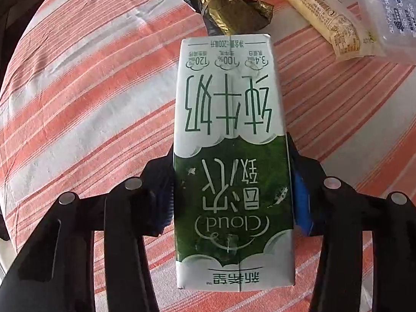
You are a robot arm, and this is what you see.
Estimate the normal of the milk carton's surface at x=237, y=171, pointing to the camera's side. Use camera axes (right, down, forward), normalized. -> (-0.11, -0.18, -0.98)
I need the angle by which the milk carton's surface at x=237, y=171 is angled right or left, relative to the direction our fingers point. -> 2 degrees left.
